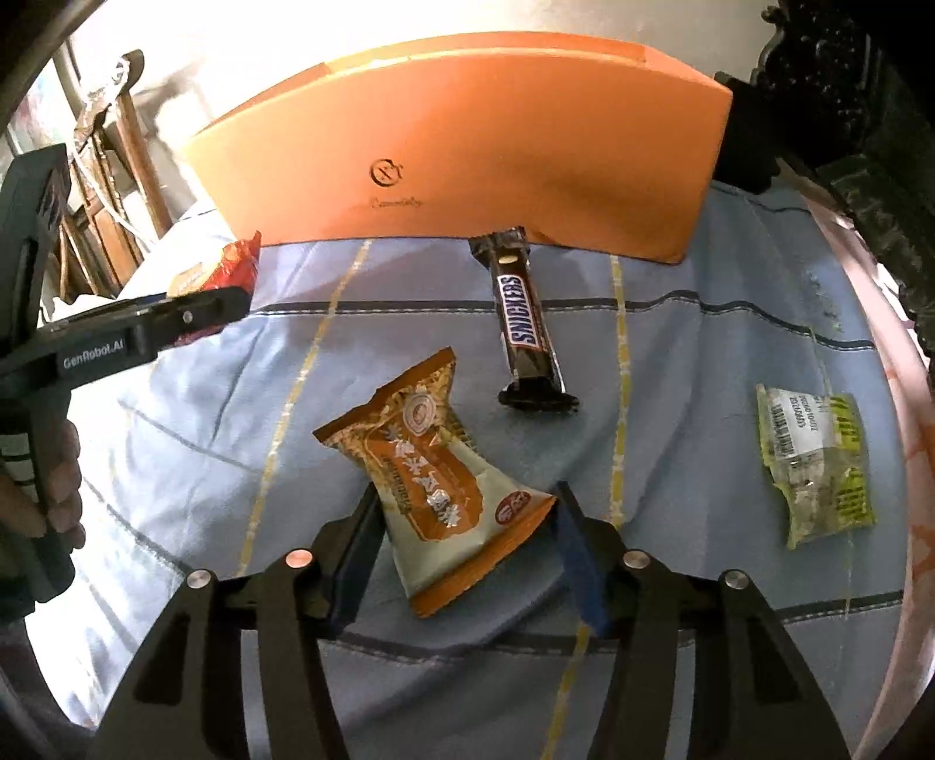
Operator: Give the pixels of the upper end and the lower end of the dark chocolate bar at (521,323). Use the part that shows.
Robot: (500,230) and (540,417)
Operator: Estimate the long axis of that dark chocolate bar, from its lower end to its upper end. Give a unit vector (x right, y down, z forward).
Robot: [-0.08, -0.87, 0.49]
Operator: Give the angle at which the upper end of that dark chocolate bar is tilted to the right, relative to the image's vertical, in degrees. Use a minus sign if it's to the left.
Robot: -12
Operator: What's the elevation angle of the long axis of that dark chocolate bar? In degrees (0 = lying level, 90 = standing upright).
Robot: 3 deg
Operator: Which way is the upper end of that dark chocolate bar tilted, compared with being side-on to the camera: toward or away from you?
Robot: away from me
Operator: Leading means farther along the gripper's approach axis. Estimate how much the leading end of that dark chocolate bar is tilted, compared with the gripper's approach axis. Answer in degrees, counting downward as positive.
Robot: -48
